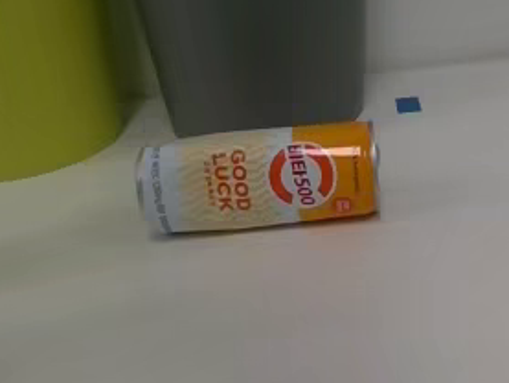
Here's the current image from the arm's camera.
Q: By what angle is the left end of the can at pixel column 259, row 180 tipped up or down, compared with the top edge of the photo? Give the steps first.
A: Ends: left column 138, row 195; right column 378, row 165
Result: 7 degrees down.
